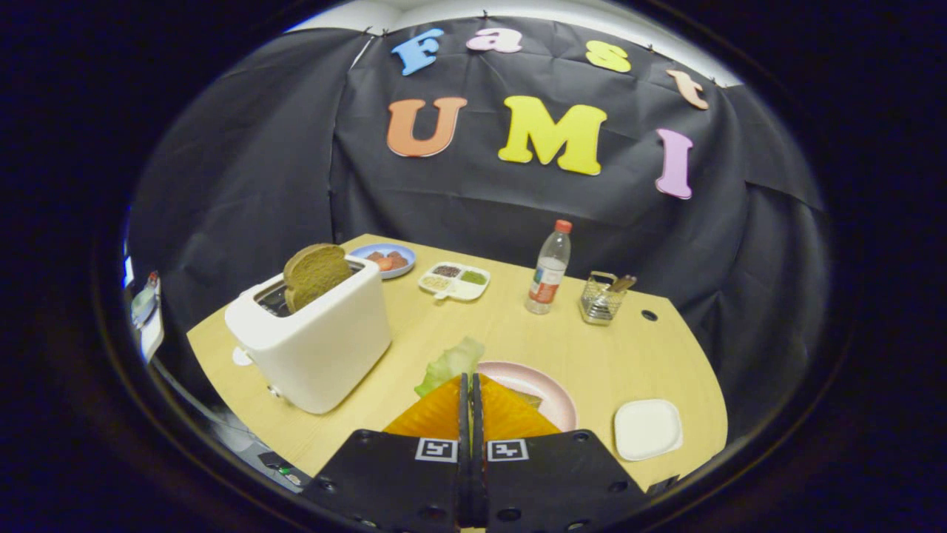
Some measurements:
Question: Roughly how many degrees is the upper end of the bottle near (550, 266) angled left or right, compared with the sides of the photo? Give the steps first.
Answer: Ends: upper (564, 220); lower (535, 313)
Result: right by 17 degrees

